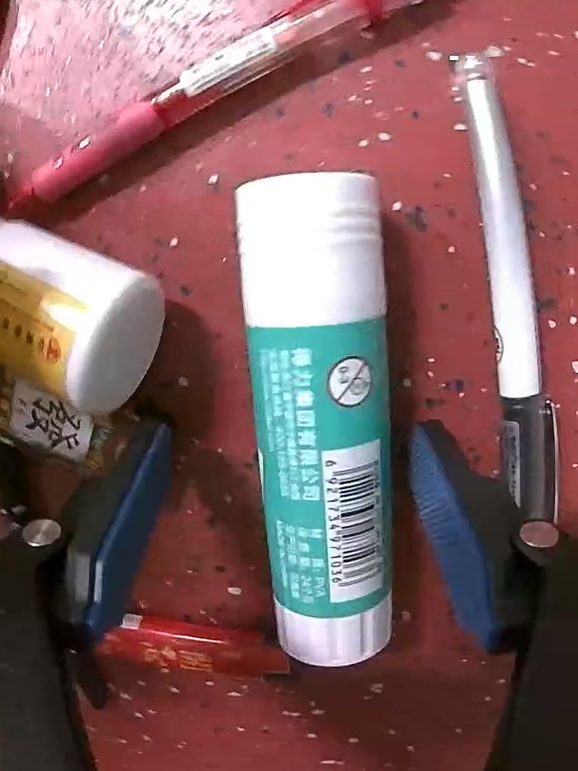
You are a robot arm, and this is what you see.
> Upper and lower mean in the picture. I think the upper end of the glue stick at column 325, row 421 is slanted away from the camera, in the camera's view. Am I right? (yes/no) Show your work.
Ends: upper column 302, row 172; lower column 343, row 667
Axis, lower to upper (right, down, forward): (-0.09, -0.97, -0.22)
Result: No.
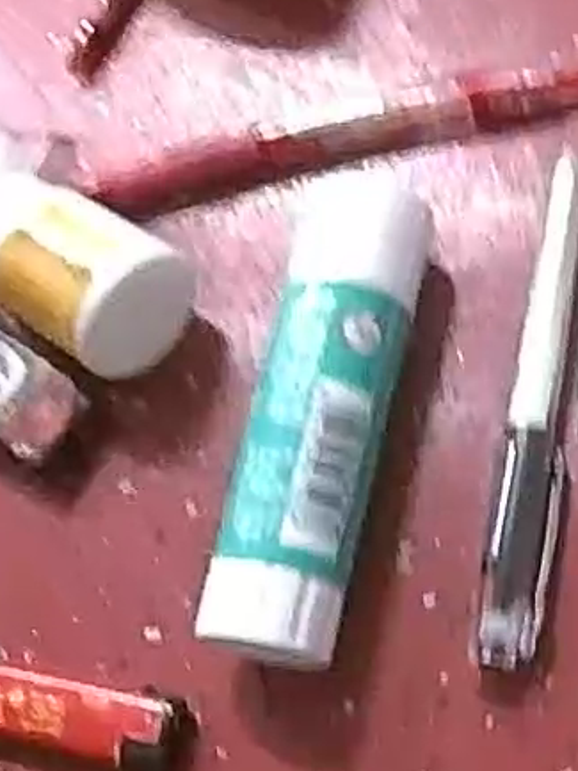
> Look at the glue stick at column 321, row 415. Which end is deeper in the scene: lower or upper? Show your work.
Ends: lower column 262, row 661; upper column 383, row 172
Axis, upper to lower (right, down, forward): (-0.22, 0.90, -0.37)
Result: The upper end.
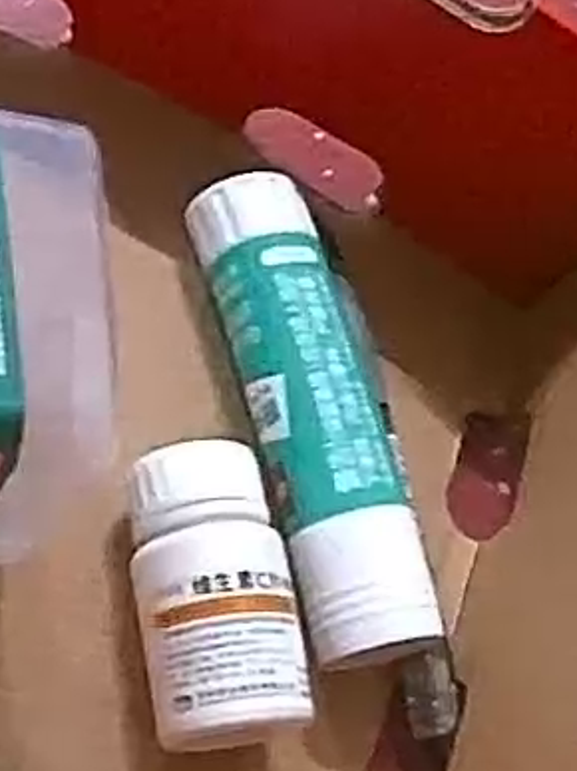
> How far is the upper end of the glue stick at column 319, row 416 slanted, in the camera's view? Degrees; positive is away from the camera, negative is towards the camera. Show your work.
Ends: upper column 240, row 175; lower column 380, row 663
Axis, lower to upper (right, down, forward): (-0.25, -0.90, 0.35)
Result: 19
